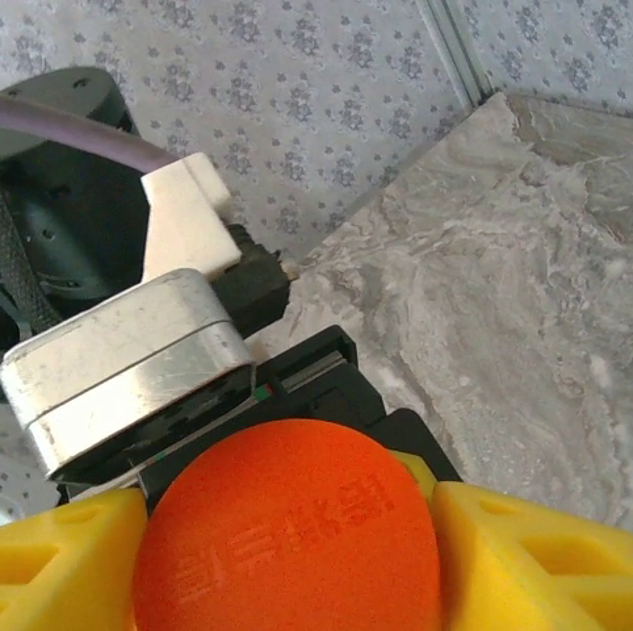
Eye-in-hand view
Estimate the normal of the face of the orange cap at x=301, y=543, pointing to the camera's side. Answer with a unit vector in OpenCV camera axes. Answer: x=0.01, y=-0.68, z=-0.73
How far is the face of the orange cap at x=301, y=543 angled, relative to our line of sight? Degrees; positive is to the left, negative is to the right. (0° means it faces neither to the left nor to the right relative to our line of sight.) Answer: 0
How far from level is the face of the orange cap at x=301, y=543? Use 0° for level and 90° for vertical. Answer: 33°.
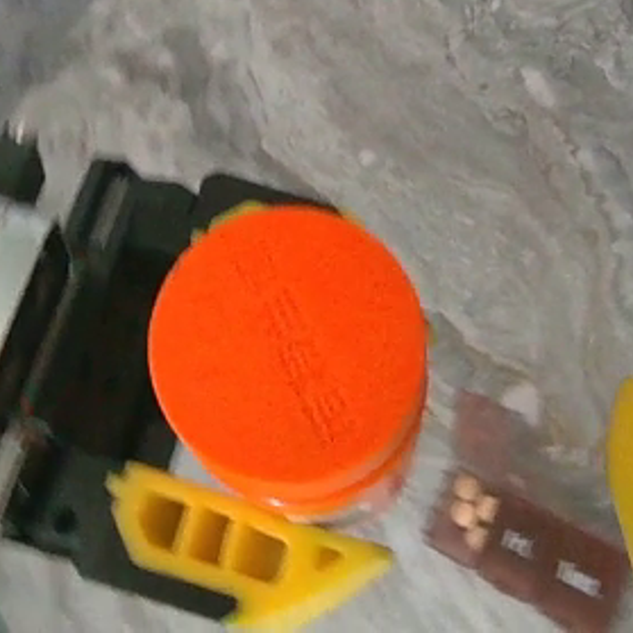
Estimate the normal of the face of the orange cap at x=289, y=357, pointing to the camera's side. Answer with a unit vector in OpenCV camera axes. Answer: x=0.04, y=-0.27, z=-0.96
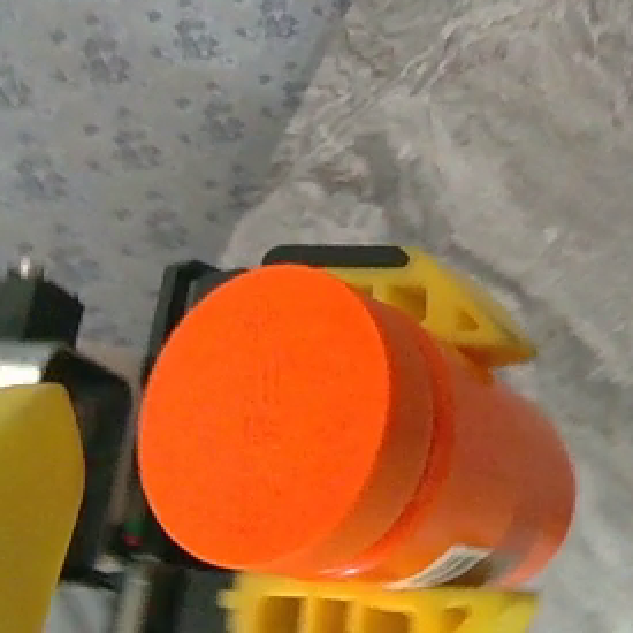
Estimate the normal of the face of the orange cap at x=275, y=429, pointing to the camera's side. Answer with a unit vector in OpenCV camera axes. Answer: x=-0.43, y=-0.25, z=-0.87
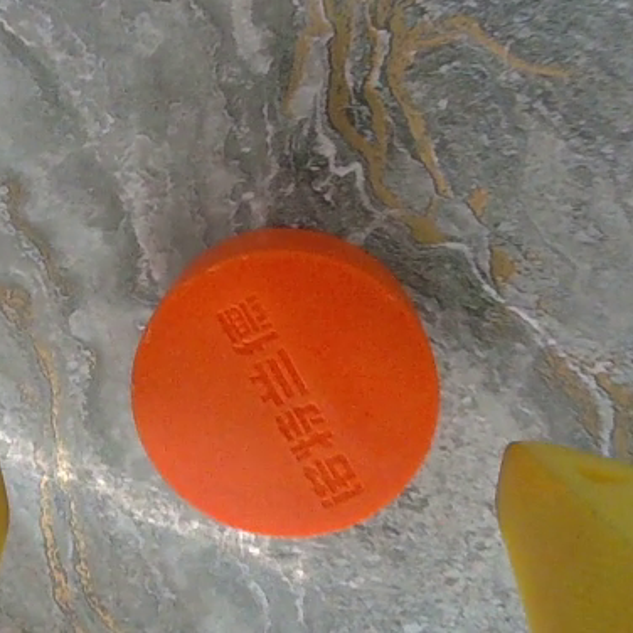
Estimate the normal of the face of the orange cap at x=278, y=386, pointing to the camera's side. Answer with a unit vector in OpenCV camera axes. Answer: x=0.02, y=0.27, z=-0.96
